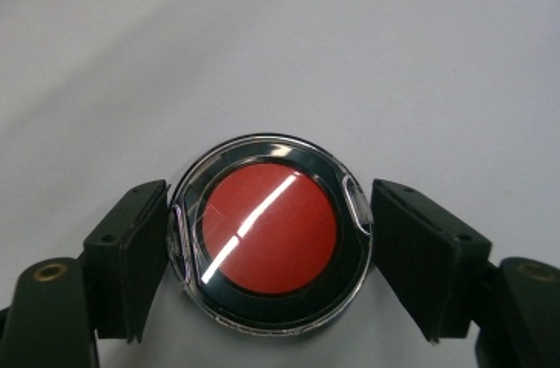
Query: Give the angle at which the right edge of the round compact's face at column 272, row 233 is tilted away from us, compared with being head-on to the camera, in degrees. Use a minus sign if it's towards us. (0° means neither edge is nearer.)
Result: 8
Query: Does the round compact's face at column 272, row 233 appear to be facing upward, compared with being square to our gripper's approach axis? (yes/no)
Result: Yes
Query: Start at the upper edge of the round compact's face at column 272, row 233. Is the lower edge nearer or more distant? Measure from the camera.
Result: Nearer
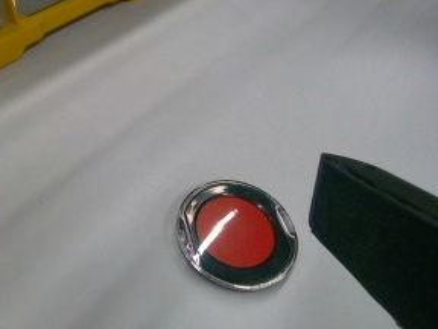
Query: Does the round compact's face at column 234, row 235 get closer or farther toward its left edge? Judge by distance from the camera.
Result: Closer
